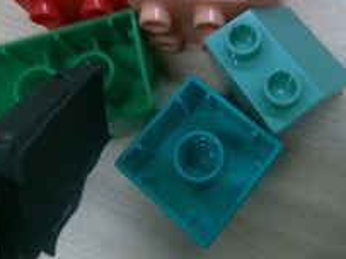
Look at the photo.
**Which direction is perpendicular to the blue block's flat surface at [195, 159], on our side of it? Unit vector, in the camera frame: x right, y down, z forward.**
x=-0.21, y=-0.21, z=-0.95

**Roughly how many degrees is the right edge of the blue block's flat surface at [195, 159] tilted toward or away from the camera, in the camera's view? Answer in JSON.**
{"direction": "toward", "degrees": 9}

